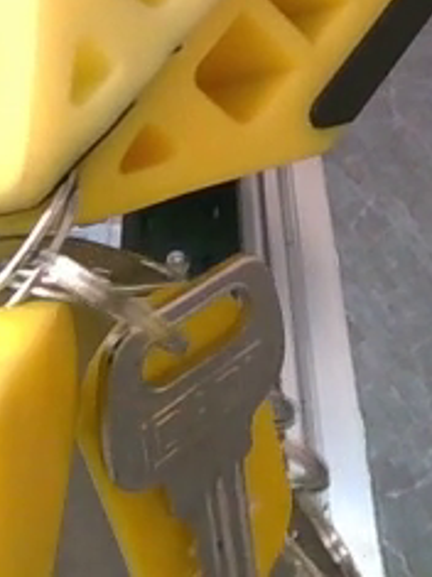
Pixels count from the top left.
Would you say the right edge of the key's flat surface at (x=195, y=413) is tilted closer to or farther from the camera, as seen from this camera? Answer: Farther from the camera
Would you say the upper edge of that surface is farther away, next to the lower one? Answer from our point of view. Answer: No
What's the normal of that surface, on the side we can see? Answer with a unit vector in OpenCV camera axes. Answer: x=0.68, y=0.29, z=-0.67
